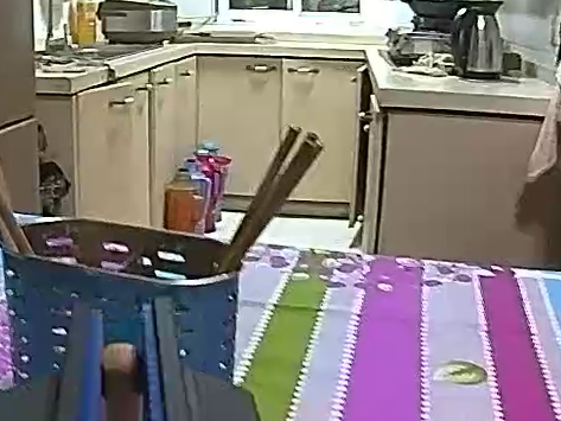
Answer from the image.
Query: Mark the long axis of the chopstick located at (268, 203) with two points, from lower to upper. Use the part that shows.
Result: (219, 273) and (316, 133)
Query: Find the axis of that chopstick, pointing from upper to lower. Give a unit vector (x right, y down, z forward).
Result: x=-0.56, y=0.79, z=0.24
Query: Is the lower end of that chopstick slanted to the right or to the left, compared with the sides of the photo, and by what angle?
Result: 35 degrees left
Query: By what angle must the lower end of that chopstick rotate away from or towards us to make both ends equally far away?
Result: Turn it 14 degrees towards us
